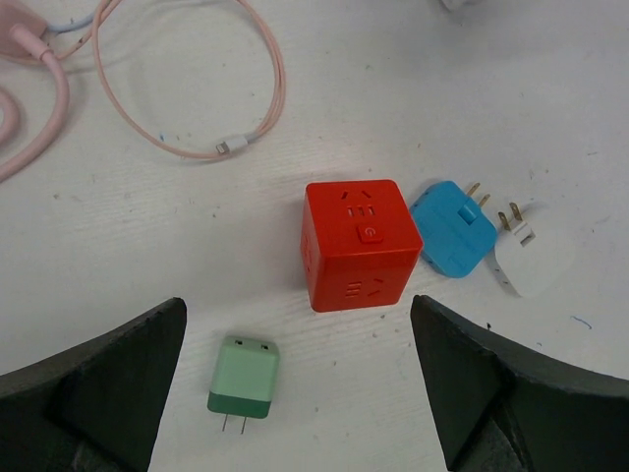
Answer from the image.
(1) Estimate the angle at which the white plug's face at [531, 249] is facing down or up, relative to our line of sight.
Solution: Up by 6°.
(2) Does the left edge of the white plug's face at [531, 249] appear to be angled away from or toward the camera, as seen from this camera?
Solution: Toward.
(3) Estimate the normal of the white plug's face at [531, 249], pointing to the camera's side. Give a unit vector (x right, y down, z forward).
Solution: x=0.24, y=-0.10, z=-0.96
